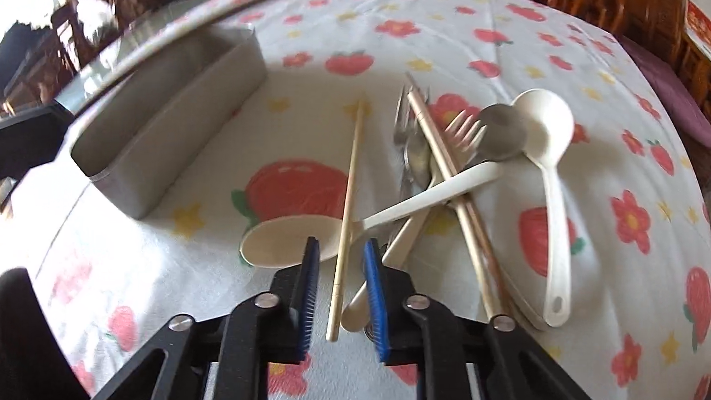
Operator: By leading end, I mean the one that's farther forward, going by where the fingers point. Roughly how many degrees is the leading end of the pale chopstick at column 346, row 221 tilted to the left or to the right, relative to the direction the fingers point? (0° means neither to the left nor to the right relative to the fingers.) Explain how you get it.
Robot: Ends: upper column 361, row 100; lower column 331, row 341
Axis, lower to upper (right, down, forward): (0.08, -0.79, 0.61)
Fingers: (-0.05, -0.33, 0.94)
Result: 8° right
